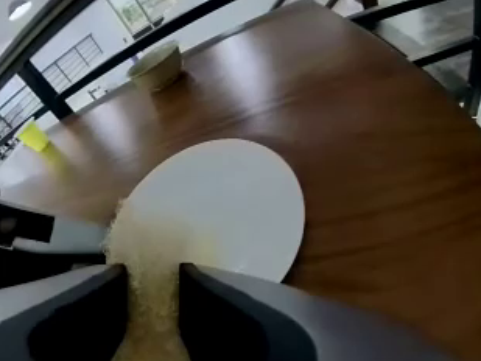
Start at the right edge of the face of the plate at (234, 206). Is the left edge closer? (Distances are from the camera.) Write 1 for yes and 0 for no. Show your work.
Normal (right, down, forward): x=-0.31, y=-0.60, z=-0.74
Result: 0
